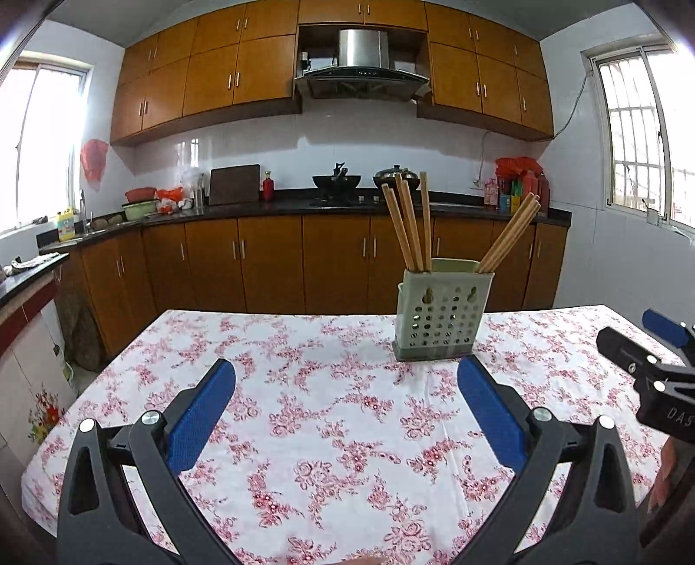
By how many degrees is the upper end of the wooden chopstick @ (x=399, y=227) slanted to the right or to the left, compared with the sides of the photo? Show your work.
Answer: Ends: upper (x=385, y=183); lower (x=411, y=271)
Result: 17° left
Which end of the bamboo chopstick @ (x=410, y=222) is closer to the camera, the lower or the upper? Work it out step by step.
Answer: Ends: upper (x=399, y=172); lower (x=419, y=272)
Axis, lower to upper (right, down, forward): [-0.30, -0.70, -0.65]
Result: Upper
